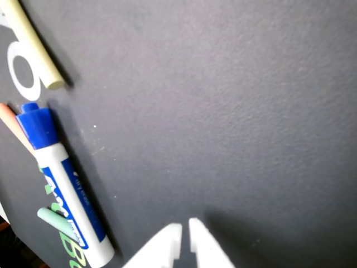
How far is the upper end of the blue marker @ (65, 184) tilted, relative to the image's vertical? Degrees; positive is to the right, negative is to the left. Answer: -25
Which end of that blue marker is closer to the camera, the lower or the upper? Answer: upper
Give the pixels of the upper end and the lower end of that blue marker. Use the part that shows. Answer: (28, 102) and (103, 265)
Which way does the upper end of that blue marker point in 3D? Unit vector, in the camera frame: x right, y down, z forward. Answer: [-0.30, -0.94, -0.18]
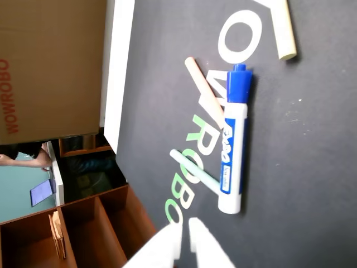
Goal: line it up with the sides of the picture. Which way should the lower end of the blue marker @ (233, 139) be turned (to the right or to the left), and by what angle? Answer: turn it 5° right
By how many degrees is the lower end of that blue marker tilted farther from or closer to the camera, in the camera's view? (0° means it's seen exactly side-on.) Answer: 14° farther
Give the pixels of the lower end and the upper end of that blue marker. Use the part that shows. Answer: (227, 213) and (240, 63)
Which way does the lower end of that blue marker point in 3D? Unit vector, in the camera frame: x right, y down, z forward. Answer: [-0.02, 0.98, 0.20]
